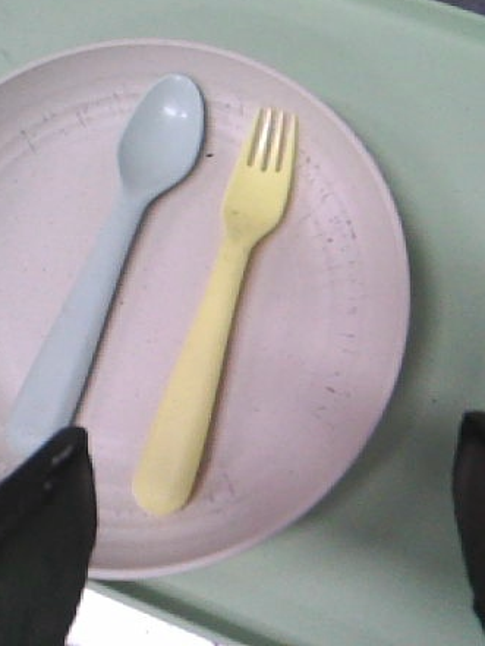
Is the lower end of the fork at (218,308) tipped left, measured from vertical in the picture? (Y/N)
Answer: Y
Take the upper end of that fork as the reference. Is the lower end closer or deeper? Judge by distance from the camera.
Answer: closer
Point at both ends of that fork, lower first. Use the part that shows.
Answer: (152,513) and (281,111)
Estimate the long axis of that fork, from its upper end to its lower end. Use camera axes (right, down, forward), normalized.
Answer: x=-0.29, y=0.94, z=-0.19
